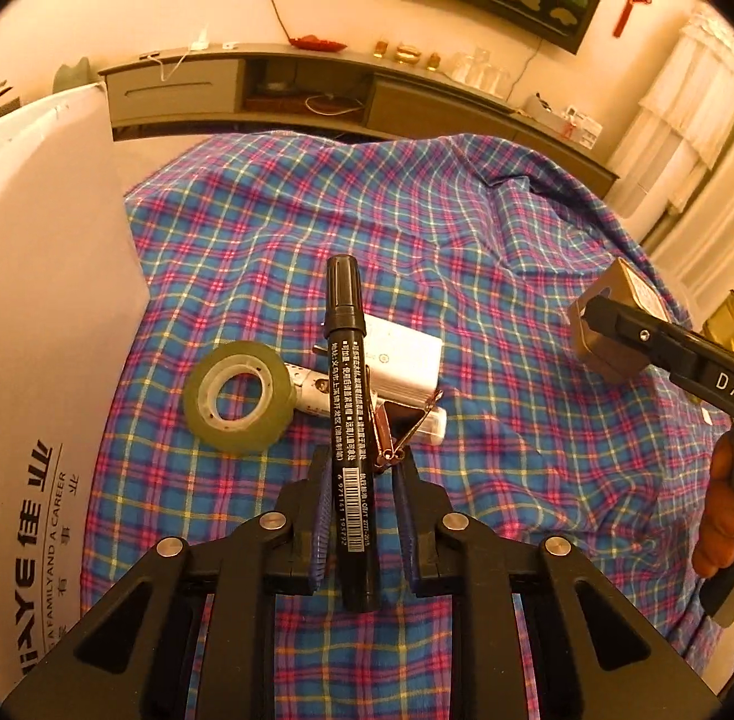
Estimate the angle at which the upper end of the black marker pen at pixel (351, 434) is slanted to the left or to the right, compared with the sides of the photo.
3 deg left

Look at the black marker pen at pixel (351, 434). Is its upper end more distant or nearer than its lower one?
more distant

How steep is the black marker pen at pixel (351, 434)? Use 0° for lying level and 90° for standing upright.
9 deg

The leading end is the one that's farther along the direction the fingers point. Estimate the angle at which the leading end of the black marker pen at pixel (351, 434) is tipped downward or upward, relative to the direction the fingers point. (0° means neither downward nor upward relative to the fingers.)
53 deg up

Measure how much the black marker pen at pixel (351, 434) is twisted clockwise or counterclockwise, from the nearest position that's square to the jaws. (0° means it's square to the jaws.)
4 deg CCW

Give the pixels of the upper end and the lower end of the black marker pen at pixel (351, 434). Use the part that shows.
(342, 254) and (362, 612)

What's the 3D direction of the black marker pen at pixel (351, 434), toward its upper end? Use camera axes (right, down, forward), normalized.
x=-0.07, y=-0.92, z=0.39

